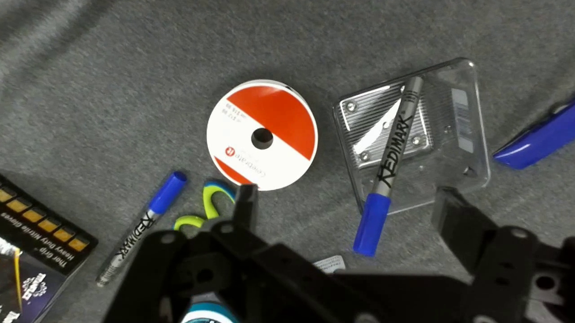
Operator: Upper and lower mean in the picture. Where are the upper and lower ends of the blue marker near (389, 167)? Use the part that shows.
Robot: (418, 76) and (361, 254)
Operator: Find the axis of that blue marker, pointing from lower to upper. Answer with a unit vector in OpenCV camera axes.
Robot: x=0.38, y=-0.87, z=0.32
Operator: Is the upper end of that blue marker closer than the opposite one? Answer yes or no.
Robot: no
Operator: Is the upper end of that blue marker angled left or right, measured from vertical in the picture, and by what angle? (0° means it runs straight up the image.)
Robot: right by 18°
